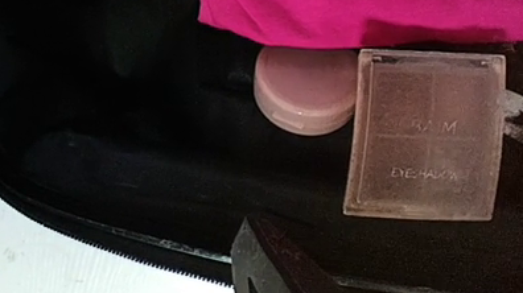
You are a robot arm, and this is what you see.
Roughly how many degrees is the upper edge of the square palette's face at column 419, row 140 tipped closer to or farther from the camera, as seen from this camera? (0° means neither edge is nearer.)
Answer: Closer by 1°.
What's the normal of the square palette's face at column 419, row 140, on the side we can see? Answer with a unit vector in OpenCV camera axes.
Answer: [-0.13, 0.02, -0.99]
